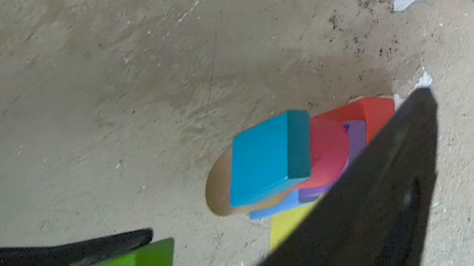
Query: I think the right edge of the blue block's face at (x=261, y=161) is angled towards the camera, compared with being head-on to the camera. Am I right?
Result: Yes.
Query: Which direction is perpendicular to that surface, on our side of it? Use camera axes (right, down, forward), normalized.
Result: [-0.71, -0.08, -0.70]
